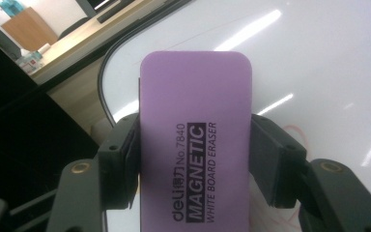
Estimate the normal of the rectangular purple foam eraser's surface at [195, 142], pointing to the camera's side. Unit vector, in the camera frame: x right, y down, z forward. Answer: (0.03, 0.11, -0.99)
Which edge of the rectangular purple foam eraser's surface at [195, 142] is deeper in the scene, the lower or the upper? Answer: the lower edge
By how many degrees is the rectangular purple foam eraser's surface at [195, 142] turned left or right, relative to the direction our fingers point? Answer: left by 1 degree
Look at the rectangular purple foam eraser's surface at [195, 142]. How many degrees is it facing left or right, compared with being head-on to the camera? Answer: right by 5 degrees
